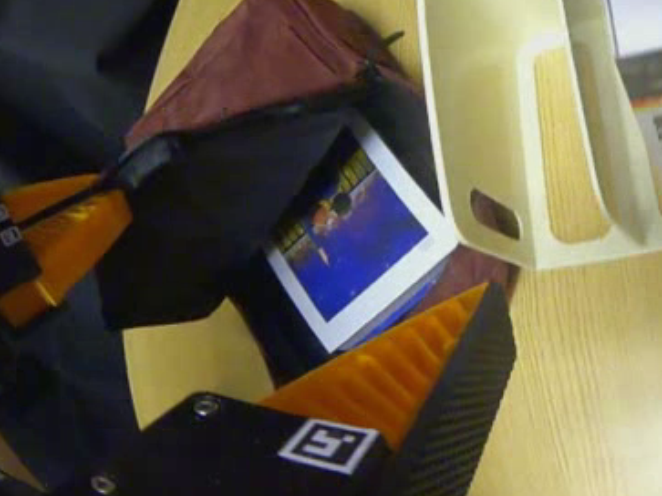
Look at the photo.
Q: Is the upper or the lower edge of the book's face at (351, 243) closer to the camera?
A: The lower edge.
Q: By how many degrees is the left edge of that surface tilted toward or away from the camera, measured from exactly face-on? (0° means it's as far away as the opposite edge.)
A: 37° away from the camera.
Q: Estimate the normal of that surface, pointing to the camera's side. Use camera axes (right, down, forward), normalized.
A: [-0.62, -0.12, -0.77]
